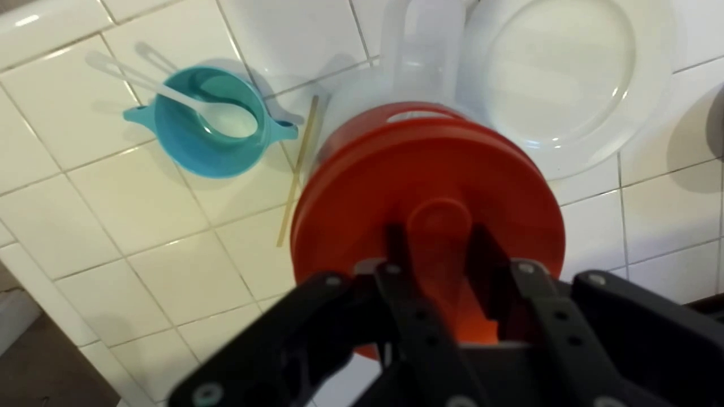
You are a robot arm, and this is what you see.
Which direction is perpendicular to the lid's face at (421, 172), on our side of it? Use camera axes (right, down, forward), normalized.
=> [0.08, 0.36, -0.93]
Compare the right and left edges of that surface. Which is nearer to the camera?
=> the left edge
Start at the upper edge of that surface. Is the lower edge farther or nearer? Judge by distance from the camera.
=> farther
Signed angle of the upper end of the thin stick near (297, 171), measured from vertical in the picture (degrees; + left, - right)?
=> -14
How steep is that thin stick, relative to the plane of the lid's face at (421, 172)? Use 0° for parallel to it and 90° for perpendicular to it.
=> 5°
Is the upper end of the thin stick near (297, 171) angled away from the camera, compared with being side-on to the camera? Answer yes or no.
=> no
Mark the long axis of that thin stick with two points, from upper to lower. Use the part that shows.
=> (317, 95) and (278, 247)
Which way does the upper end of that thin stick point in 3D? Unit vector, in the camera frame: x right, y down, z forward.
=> [0.29, -0.86, -0.41]
